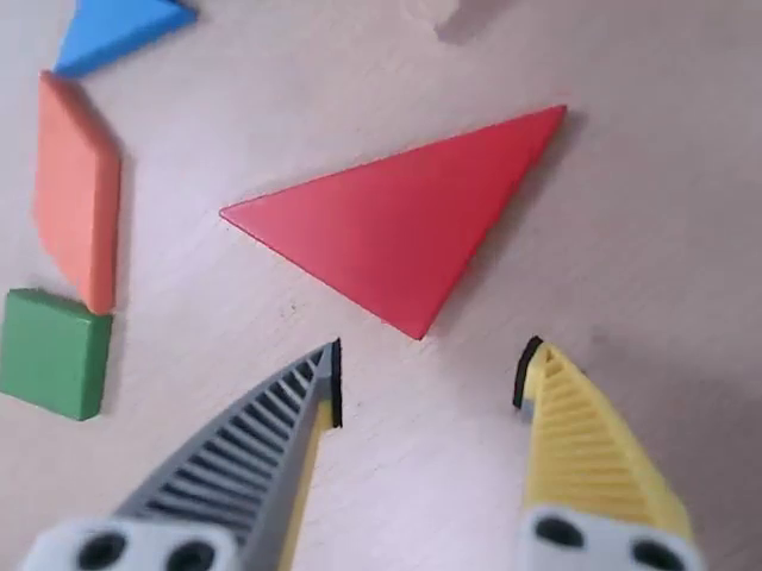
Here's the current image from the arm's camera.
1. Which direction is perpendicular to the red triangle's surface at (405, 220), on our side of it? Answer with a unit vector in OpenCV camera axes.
(-0.25, 0.08, -0.97)
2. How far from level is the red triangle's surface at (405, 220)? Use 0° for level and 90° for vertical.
2°.
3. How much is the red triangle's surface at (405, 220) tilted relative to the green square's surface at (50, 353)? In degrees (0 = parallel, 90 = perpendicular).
1°.
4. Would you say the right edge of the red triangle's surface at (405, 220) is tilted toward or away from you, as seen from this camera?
Toward me.
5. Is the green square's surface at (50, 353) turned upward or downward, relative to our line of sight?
Downward.
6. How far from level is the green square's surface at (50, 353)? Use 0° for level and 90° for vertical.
0°.
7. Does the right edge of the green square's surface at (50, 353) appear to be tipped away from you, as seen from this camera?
Nope.
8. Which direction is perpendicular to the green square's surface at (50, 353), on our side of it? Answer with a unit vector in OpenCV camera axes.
(-0.24, 0.10, -0.96)
